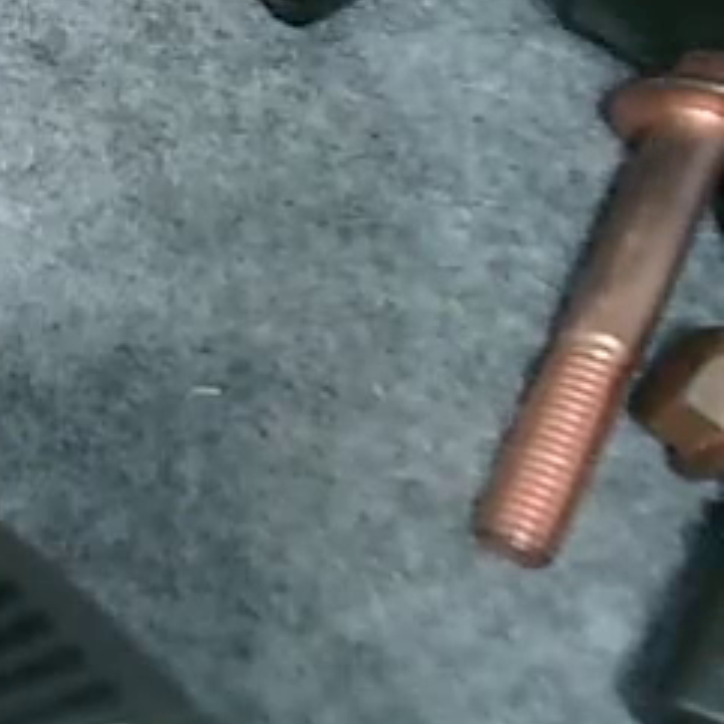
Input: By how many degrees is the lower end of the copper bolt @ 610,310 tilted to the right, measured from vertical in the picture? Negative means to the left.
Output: -21
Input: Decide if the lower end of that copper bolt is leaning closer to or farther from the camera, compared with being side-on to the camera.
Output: closer
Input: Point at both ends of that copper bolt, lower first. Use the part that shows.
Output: 511,559 and 711,52
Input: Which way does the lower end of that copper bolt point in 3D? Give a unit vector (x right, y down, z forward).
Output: (-0.38, 0.85, -0.36)
